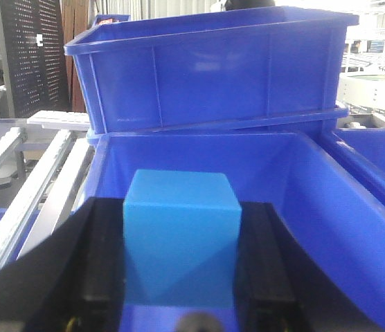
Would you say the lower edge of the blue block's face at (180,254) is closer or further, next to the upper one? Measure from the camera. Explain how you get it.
Normal (right, down, forward): [0.03, 0.34, -0.94]
Result: Further.
